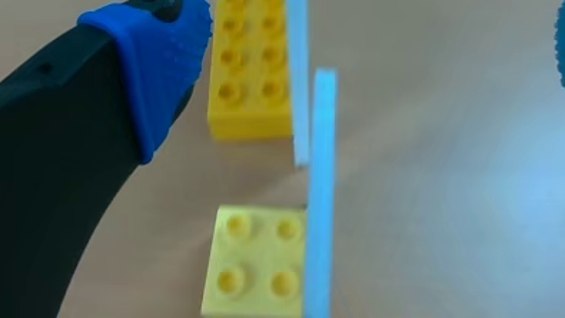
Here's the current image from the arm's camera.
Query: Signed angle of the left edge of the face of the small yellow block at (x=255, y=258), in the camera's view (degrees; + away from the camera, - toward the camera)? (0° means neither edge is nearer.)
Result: 4
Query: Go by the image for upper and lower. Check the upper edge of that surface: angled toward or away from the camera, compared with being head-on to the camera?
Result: away
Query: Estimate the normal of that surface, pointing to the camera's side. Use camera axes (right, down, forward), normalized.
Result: x=-0.02, y=-0.45, z=-0.89
